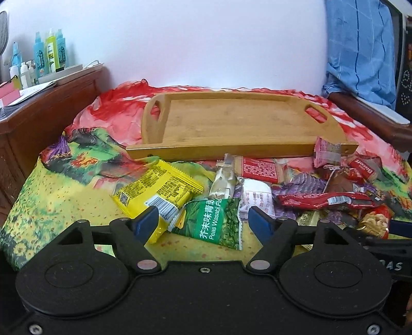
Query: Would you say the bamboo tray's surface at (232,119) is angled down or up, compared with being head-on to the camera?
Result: up
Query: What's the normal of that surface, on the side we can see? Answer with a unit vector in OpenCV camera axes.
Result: [0.02, -0.79, -0.61]
